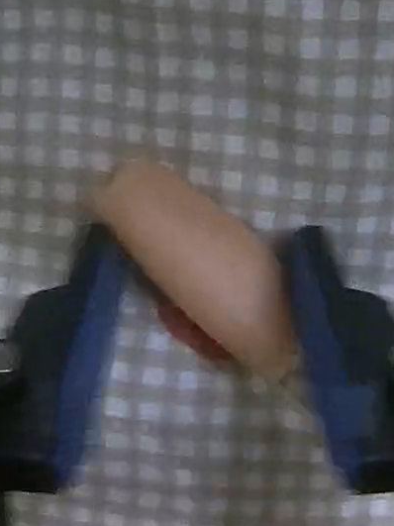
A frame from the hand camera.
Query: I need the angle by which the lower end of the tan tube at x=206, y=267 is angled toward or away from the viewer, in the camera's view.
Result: toward the viewer by 7°
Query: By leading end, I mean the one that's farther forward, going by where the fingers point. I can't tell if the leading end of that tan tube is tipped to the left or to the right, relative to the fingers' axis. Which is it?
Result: to the left
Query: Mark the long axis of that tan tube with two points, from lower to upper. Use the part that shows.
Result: x=295, y=366 and x=120, y=164
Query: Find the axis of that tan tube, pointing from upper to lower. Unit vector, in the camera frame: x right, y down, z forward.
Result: x=0.64, y=0.76, z=-0.14
